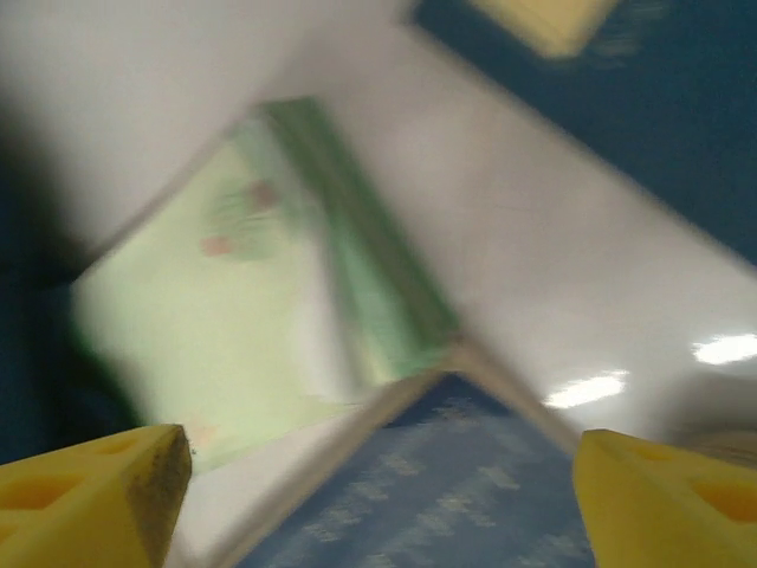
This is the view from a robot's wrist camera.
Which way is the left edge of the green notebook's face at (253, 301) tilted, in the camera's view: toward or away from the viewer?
away
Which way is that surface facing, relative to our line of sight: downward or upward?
down
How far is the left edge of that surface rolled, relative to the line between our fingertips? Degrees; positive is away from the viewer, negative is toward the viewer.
18
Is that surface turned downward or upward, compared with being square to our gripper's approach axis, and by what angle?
up by 9 degrees
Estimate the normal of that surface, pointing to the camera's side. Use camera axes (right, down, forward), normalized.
x=-0.32, y=0.28, z=-0.91
